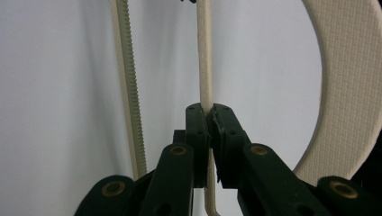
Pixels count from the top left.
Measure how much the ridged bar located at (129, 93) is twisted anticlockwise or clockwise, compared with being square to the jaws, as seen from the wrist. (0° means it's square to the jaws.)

anticlockwise by 5°

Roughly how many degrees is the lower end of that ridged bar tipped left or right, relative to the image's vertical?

right by 7°

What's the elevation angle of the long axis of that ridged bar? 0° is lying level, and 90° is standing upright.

1°

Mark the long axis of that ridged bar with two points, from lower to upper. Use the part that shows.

(140, 177) and (118, 0)

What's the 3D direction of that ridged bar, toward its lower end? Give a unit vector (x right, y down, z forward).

x=0.09, y=0.99, z=0.14

